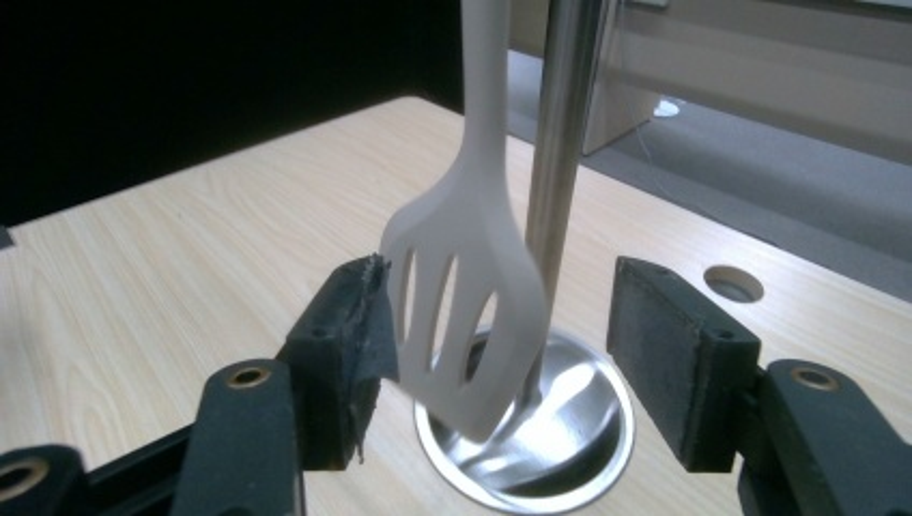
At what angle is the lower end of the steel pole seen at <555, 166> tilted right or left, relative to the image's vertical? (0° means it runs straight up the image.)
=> 6 degrees left
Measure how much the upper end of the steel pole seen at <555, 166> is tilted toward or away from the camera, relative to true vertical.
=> 5 degrees away
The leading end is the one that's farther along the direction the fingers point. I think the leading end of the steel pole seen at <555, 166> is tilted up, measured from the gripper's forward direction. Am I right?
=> no
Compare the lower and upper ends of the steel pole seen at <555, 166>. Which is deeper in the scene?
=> lower
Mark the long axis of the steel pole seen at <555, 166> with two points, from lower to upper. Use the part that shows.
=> <540, 313> and <572, 0>
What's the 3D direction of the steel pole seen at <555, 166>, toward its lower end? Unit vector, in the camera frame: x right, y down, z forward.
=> [0.03, 0.81, 0.58]
